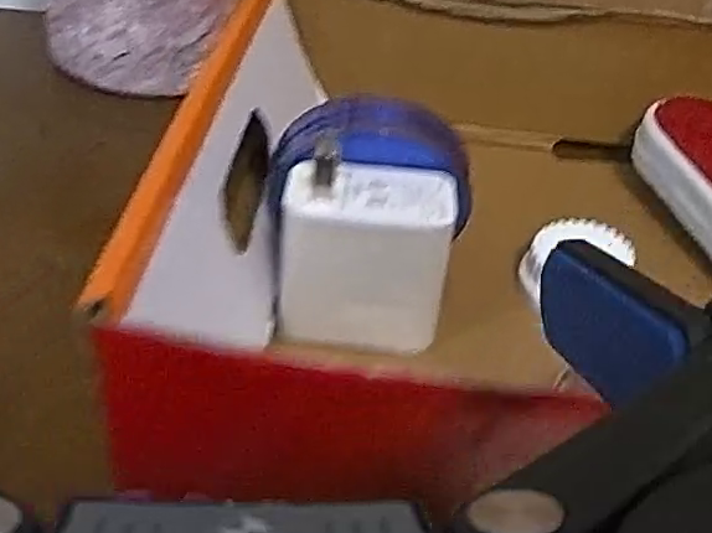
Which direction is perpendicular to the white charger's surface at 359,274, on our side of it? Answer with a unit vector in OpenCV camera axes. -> [-0.05, 0.62, -0.78]
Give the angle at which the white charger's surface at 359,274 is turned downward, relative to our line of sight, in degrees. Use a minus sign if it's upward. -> 39
